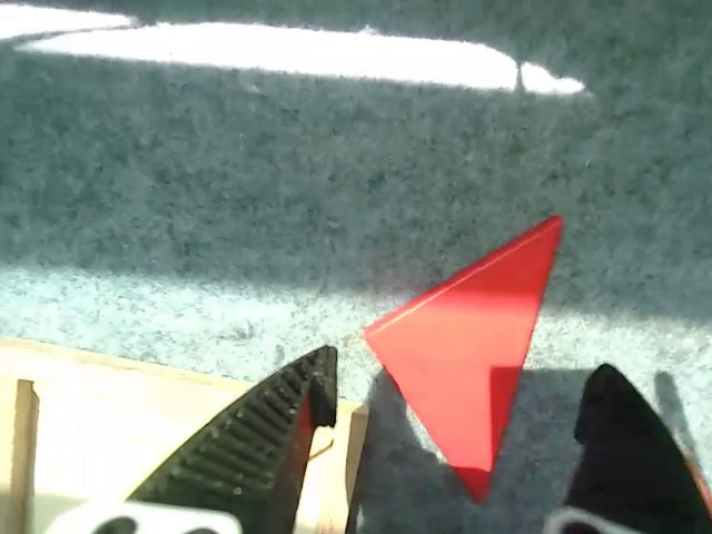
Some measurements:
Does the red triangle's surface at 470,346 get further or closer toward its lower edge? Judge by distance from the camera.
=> Further
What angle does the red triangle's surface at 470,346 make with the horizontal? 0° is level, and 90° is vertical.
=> 3 degrees
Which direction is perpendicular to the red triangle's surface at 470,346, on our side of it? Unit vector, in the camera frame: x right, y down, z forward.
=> (-0.04, 0.17, -0.98)
